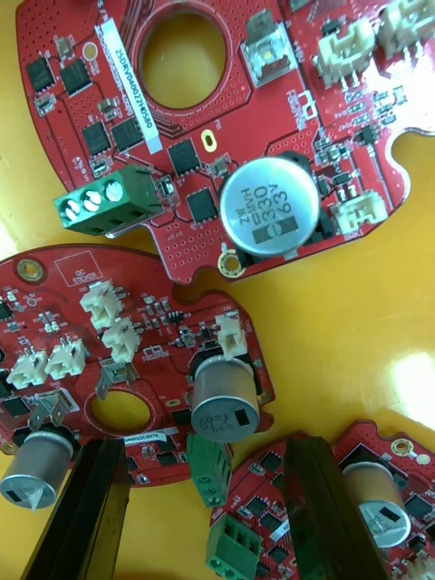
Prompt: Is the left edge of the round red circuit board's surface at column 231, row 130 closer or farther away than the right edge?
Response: Farther away.

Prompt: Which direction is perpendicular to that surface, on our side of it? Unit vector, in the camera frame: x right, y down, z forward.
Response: x=-0.23, y=0.22, z=-0.95

